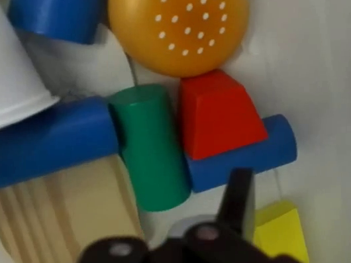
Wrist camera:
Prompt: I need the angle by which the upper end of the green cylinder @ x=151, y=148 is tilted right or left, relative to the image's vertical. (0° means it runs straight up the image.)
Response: Left by 14 degrees.

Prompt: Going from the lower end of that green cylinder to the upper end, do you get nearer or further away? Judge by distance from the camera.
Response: Nearer.

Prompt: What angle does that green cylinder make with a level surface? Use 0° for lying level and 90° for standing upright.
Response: 2 degrees.

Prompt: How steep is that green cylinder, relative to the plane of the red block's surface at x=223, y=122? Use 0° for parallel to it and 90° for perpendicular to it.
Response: 1 degree.

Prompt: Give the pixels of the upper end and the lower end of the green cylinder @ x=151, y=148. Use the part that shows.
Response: x=135, y=86 and x=167, y=209

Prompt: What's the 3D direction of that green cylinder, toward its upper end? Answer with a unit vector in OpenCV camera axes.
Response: x=-0.21, y=-0.92, z=-0.33

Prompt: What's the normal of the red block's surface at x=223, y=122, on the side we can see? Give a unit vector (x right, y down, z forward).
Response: x=0.21, y=0.27, z=-0.94

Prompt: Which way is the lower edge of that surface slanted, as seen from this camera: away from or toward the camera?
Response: Away.

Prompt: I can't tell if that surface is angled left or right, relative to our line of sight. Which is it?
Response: Right.

